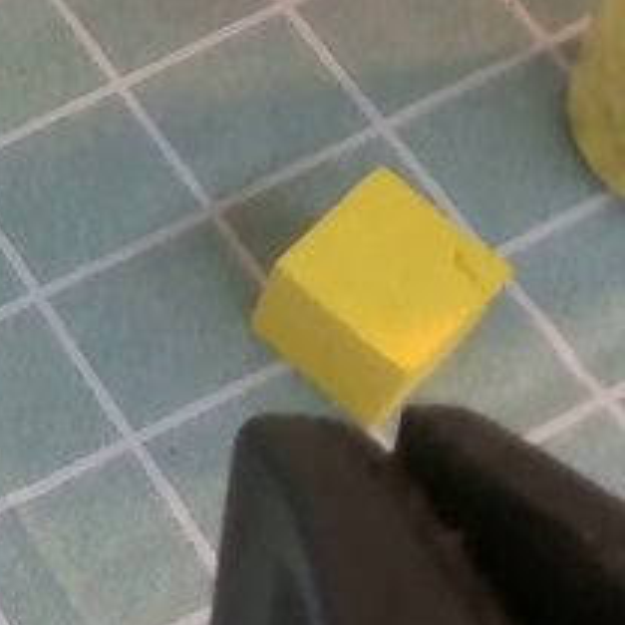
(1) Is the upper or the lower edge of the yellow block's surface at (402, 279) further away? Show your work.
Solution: Normal (right, down, forward): (0.22, -0.37, -0.90)
Result: upper
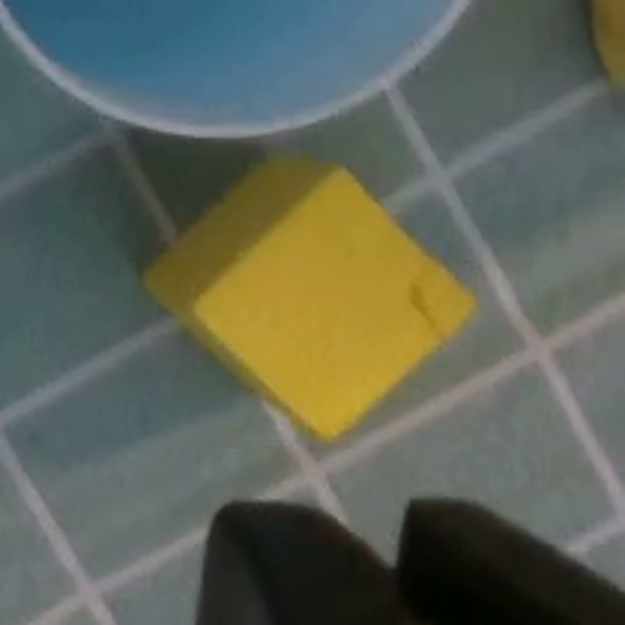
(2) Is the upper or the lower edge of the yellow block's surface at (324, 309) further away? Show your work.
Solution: Normal (right, down, forward): (0.34, 0.14, -0.93)
Result: lower
